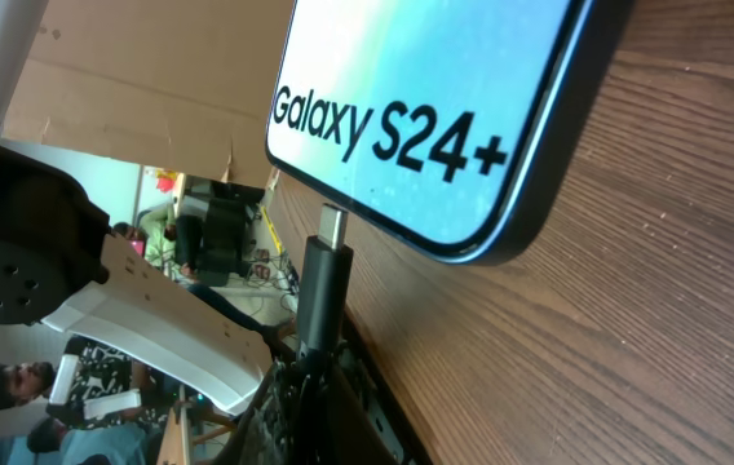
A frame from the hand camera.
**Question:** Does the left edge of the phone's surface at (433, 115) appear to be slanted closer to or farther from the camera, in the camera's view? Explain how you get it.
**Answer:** Normal (right, down, forward): [-0.77, -0.09, -0.63]
Result: Farther.

